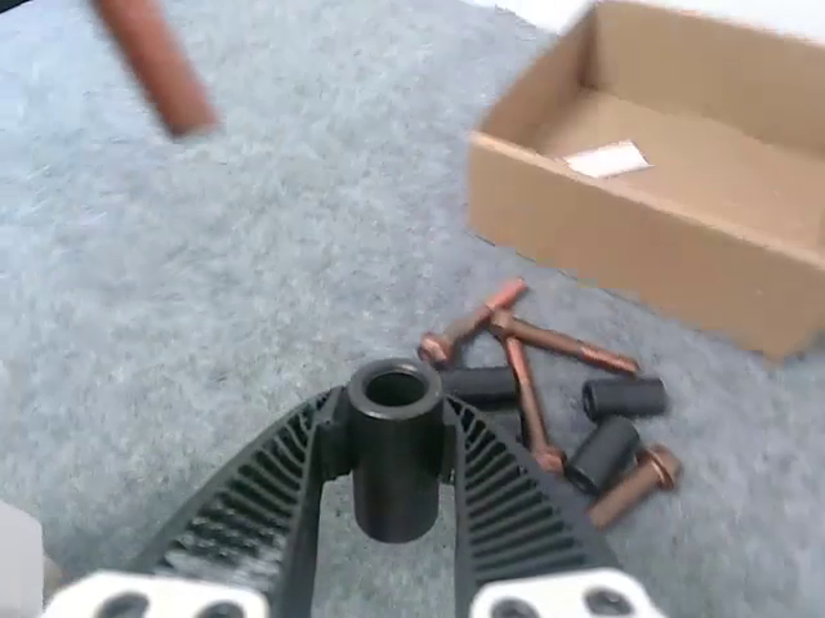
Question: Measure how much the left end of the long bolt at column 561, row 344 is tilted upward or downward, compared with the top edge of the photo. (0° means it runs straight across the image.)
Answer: Up by 19 deg

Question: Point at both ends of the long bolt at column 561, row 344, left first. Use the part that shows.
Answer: column 490, row 319 and column 638, row 370

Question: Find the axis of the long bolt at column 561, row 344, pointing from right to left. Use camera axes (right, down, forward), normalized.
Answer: (-0.93, -0.32, 0.16)

